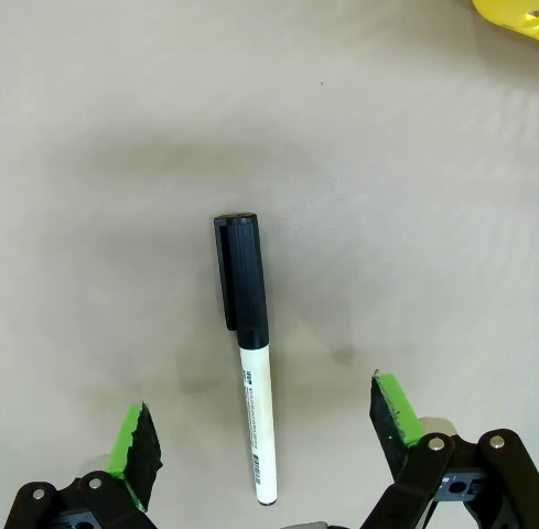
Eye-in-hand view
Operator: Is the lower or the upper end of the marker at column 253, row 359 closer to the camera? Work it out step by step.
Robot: Ends: lower column 270, row 504; upper column 234, row 214
Axis, upper to lower (right, down, forward): (0.10, 0.96, 0.27)
Result: Upper
